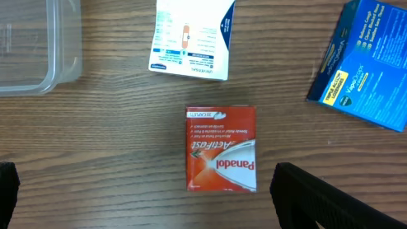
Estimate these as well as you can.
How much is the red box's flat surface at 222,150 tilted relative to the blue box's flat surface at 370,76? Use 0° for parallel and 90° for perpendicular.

4 degrees

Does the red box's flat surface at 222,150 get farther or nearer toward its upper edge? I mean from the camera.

Nearer

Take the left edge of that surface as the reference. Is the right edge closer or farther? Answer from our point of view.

Farther

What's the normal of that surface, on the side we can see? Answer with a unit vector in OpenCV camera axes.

(0.13, 0.10, -0.99)

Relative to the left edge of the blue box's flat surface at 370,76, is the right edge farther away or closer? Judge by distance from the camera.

Farther away

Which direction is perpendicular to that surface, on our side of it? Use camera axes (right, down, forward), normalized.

(0.08, 0.15, -0.98)

